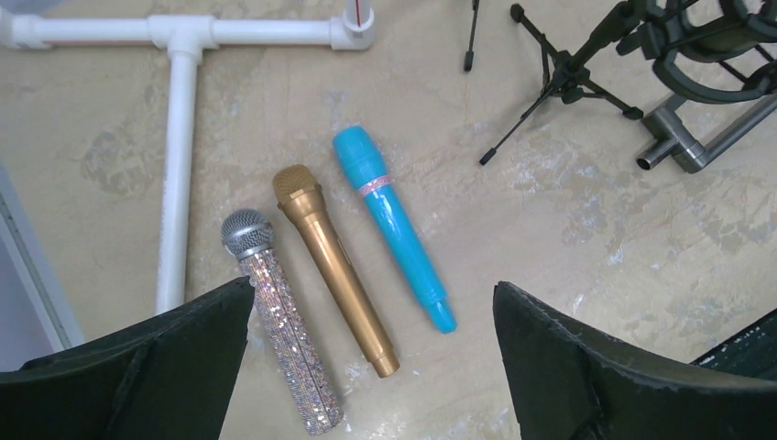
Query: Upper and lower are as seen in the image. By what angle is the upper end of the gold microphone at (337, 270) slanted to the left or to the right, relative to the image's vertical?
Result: left by 27°
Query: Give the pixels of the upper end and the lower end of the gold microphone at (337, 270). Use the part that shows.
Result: (285, 168) and (391, 374)
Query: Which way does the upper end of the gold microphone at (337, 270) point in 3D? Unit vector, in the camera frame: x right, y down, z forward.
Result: x=-0.46, y=-0.89, z=0.01
